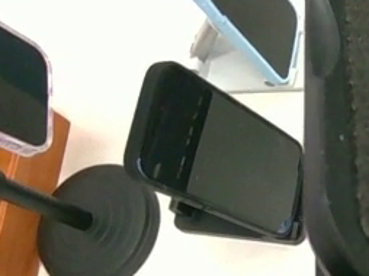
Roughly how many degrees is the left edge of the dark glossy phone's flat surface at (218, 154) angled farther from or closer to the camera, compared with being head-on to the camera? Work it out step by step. Normal (right, down, forward): (0.70, -0.05, -0.71)
Result: 47 degrees closer to the camera
